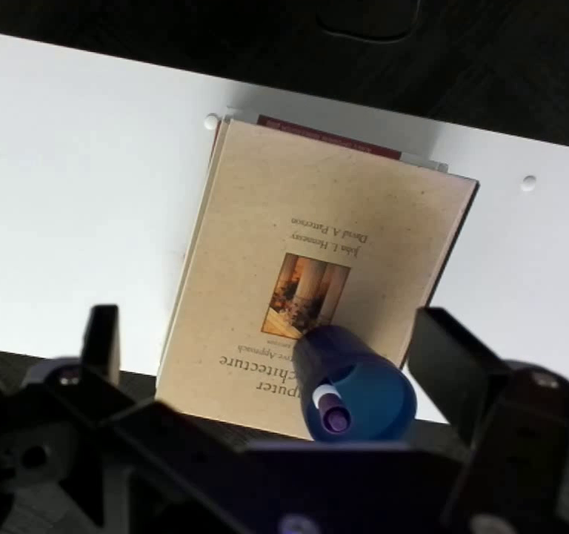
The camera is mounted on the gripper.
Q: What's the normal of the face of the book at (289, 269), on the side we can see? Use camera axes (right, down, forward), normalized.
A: [0.21, 0.29, -0.93]
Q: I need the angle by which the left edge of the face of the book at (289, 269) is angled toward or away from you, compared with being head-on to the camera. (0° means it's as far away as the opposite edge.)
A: Toward by 13 degrees.
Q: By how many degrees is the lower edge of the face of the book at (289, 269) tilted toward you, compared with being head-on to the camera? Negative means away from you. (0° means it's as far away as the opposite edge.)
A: -18
